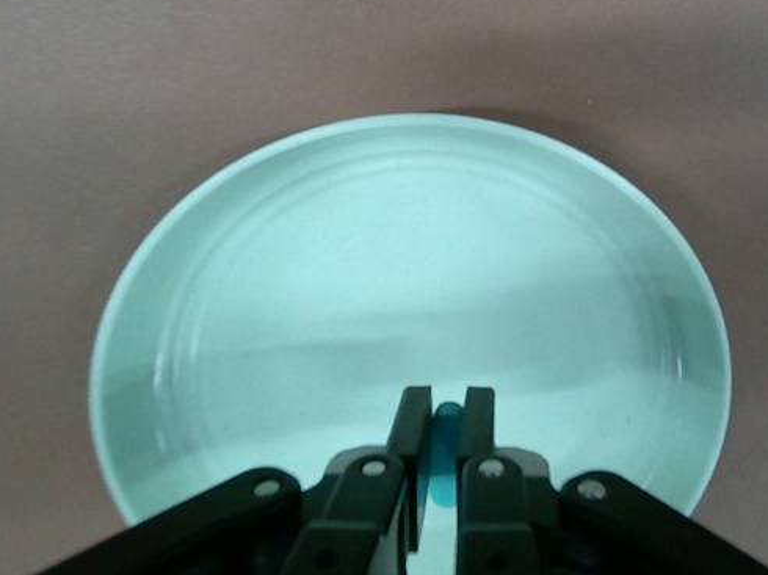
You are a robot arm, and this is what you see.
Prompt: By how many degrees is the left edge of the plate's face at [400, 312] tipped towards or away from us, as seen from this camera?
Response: Away by 3°.

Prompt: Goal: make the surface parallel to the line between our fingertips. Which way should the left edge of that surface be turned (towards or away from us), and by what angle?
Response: Turn it away from us by 4°.

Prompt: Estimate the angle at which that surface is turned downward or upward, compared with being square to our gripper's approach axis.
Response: Down by 11°.

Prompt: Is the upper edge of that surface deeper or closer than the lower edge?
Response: Closer.

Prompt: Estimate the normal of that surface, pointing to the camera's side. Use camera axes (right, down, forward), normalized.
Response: [-0.07, 0.43, -0.90]

